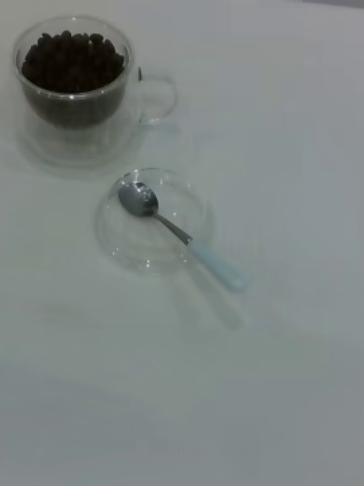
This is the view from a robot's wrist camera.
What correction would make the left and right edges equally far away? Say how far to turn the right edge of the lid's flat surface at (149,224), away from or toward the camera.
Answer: Turn it toward the camera by 3°
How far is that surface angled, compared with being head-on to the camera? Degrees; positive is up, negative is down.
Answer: 38
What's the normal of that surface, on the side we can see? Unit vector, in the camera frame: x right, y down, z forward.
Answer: (0.07, -0.60, -0.79)
